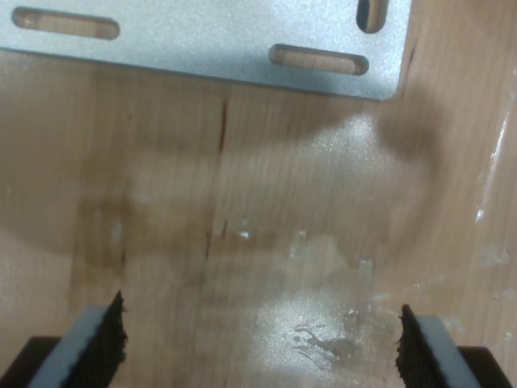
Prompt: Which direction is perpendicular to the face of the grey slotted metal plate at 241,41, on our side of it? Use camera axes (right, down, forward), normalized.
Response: [0.04, 0.20, -0.98]

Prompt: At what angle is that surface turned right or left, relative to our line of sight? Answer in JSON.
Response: {"direction": "right", "degrees": 1}

